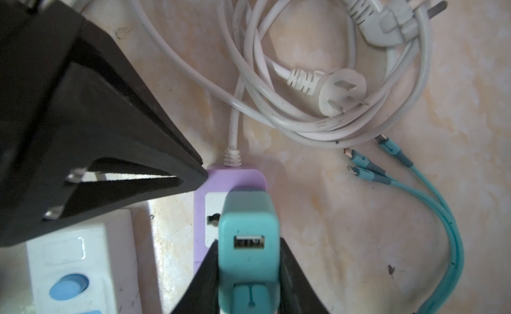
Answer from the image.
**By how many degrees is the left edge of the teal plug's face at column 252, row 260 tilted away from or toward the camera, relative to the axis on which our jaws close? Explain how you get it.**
Normal (right, down, forward): x=0.04, y=0.01, z=-1.00
Line between the fingertips: x=1.00, y=0.00, z=0.05
Result: 0 deg

